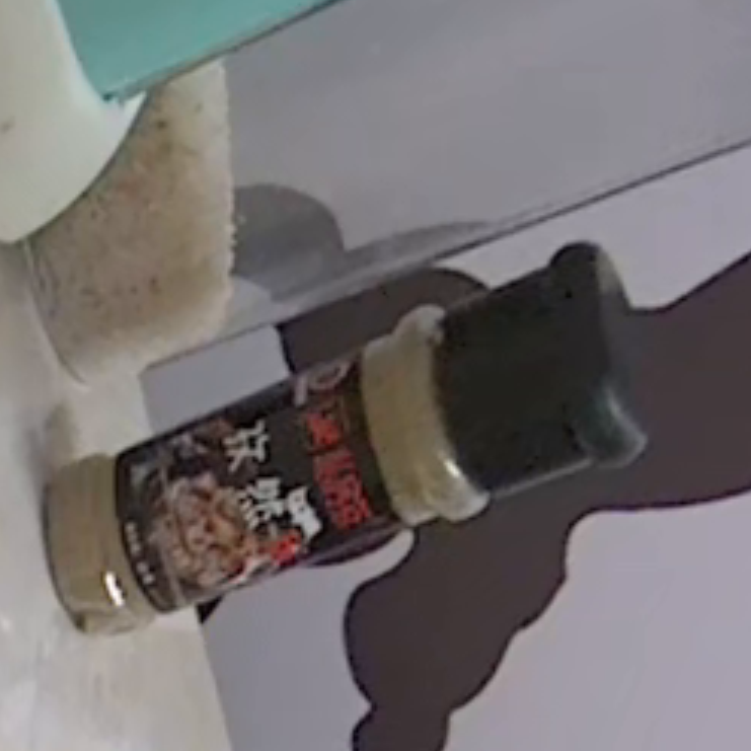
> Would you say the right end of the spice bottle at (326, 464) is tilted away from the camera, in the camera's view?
No.
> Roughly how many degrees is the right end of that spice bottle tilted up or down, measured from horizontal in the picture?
Up by 22°.
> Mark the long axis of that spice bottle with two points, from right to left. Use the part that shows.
(634, 338) and (56, 575)
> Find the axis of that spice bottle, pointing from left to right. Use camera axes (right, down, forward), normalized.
[0.92, -0.33, -0.21]
